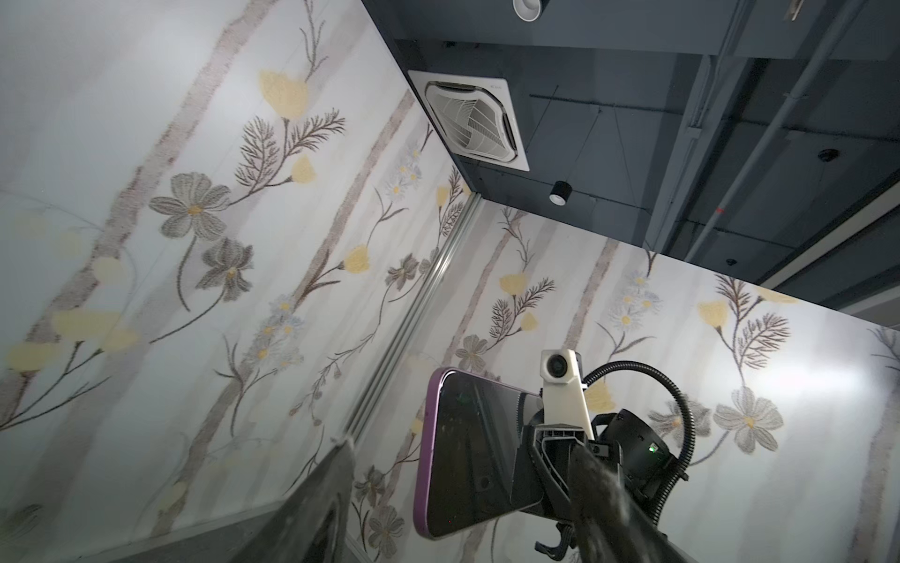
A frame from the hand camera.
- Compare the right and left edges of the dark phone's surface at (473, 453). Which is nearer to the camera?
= the left edge
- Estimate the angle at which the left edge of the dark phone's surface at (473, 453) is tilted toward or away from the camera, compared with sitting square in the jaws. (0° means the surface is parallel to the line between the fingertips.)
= toward the camera by 55 degrees
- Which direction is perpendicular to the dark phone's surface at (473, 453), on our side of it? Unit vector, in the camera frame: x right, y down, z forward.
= [0.81, -0.18, -0.56]
